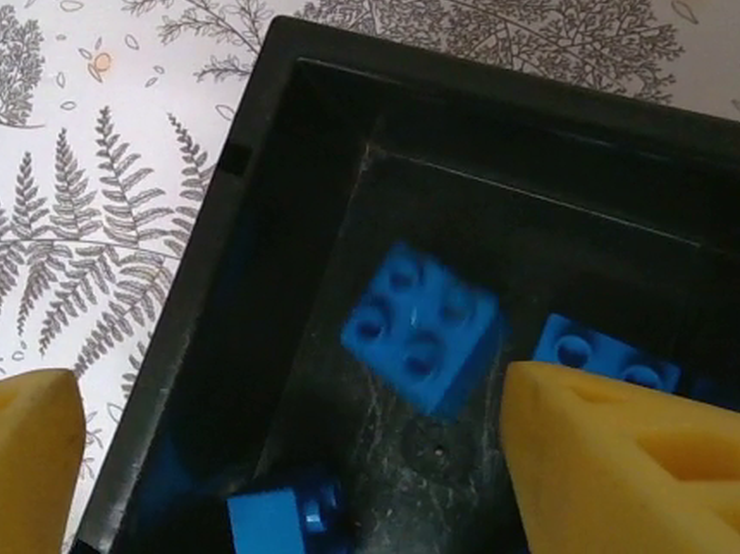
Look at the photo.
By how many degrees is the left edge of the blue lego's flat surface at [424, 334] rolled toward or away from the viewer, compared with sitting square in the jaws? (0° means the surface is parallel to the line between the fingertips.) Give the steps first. Normal (right, down, forward): x=-0.08, y=-0.09, z=-0.99
Line between the fingertips: x=0.99, y=-0.03, z=0.12
Result: away by 12 degrees
